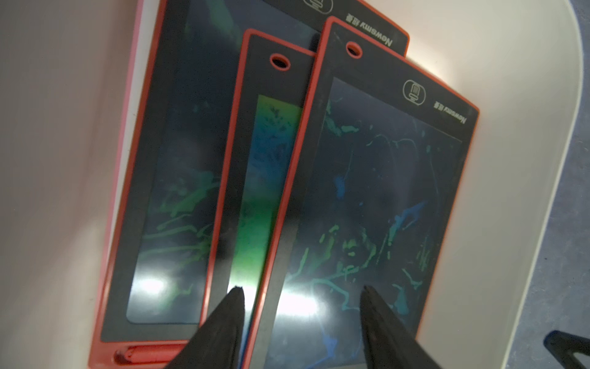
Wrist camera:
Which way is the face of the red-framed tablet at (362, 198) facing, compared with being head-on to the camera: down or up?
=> down
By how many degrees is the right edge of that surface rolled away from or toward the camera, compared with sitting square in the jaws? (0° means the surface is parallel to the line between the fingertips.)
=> 18 degrees away
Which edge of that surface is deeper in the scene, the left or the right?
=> right
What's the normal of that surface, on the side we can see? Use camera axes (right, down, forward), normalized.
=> [0.31, 0.13, -0.94]
